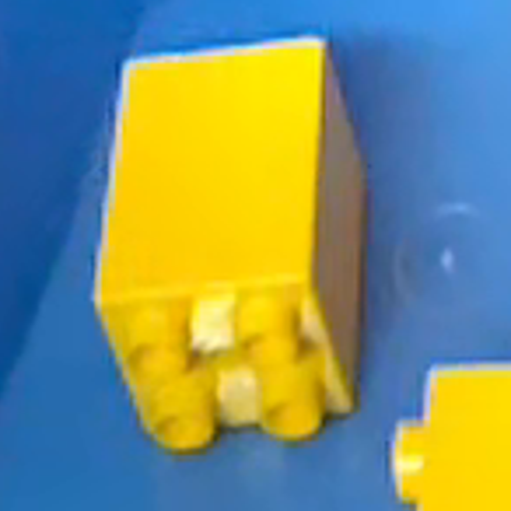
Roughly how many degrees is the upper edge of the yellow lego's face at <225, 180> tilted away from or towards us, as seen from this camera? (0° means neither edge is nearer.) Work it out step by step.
Normal (right, down, forward): (-0.21, -0.55, -0.81)
Result: away by 36°

